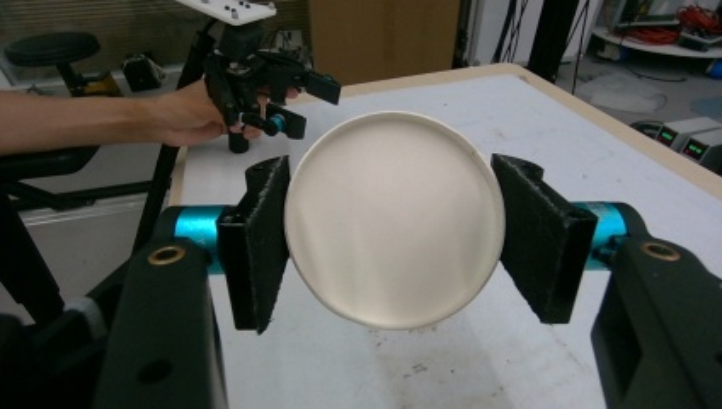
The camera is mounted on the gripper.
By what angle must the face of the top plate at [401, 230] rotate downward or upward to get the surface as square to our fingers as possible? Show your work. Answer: Normal (right, down, forward): [-0.06, 0.02, -1.00]
Fingers: [-0.01, -0.31, 0.95]
Result: Turn it 17 degrees down
